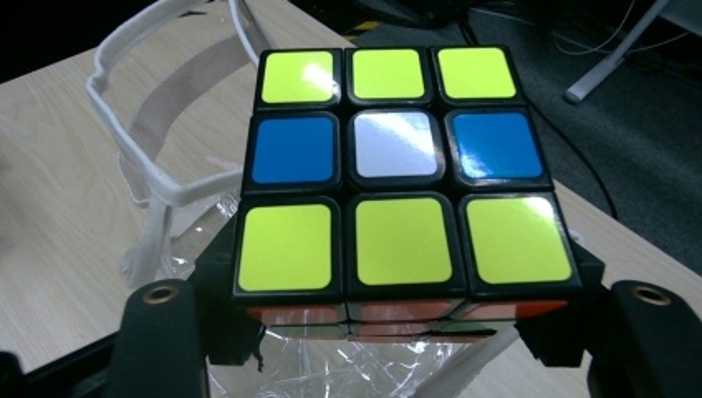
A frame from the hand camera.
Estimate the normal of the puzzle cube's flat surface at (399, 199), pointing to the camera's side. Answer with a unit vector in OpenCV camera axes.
[-0.01, -0.44, -0.90]
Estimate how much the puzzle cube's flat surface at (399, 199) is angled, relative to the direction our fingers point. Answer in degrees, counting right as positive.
-1
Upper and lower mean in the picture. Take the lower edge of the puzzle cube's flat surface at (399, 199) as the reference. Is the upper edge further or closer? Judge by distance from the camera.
further
